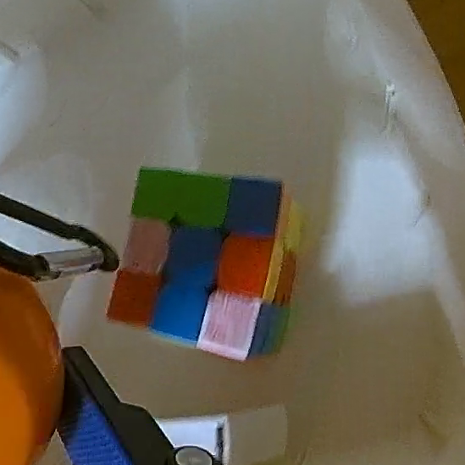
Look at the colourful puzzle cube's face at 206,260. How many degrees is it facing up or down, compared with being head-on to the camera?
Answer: 8° up.
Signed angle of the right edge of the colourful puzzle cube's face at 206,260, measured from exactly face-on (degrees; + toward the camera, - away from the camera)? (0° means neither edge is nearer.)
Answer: 18
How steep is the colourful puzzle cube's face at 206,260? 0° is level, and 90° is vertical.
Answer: 2°.
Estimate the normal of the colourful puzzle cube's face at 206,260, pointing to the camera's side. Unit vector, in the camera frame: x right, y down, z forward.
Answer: [-0.26, -0.17, -0.95]
